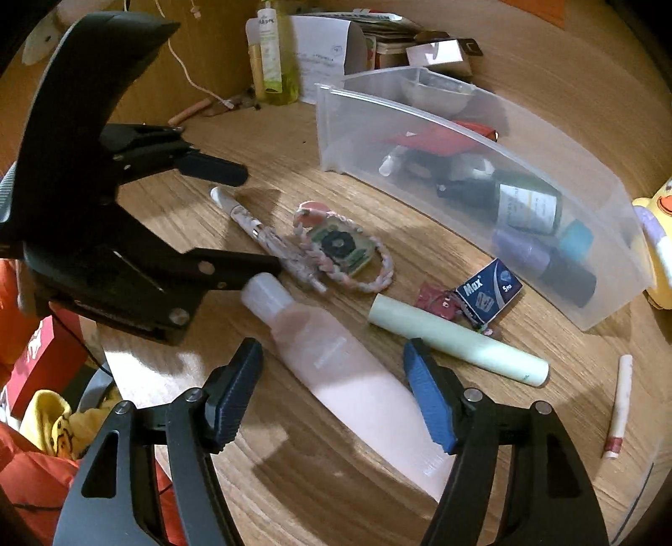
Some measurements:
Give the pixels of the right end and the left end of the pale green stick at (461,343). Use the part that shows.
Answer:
(548,378) and (371,306)
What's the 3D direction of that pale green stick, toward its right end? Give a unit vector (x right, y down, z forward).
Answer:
(0.90, 0.37, -0.24)
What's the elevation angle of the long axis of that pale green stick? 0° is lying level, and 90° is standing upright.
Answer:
1 deg
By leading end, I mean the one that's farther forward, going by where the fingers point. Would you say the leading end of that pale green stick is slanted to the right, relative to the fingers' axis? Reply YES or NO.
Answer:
NO
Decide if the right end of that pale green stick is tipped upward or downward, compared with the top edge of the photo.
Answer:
Downward
